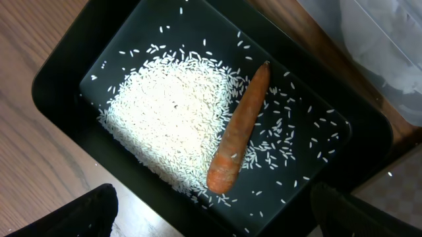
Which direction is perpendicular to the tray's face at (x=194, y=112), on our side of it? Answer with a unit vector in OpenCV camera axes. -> (-0.09, 0.07, -0.99)
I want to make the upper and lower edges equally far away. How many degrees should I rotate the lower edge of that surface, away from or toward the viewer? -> turn it toward the viewer by 3°
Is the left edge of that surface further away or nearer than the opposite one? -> further away
